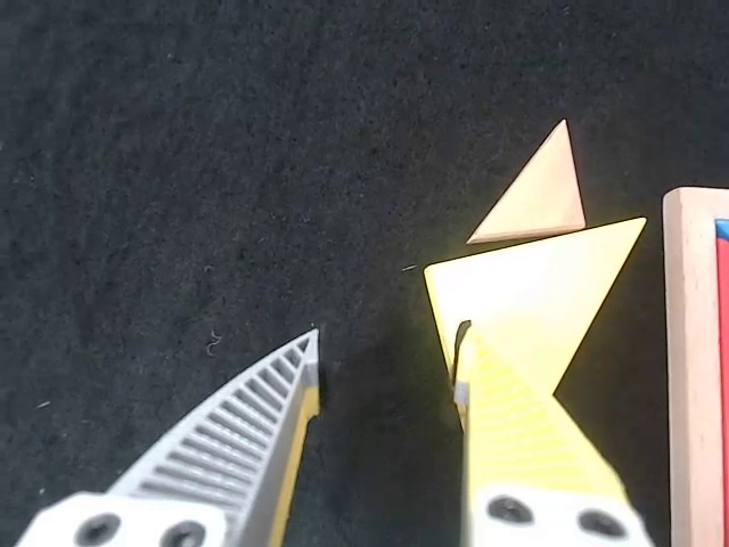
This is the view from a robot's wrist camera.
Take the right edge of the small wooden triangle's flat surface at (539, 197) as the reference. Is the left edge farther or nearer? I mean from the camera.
Nearer

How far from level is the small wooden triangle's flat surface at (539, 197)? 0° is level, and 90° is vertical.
1 deg

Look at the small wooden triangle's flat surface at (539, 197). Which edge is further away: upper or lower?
Upper

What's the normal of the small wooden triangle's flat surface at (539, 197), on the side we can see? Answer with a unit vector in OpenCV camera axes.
(0.08, -0.14, -0.99)

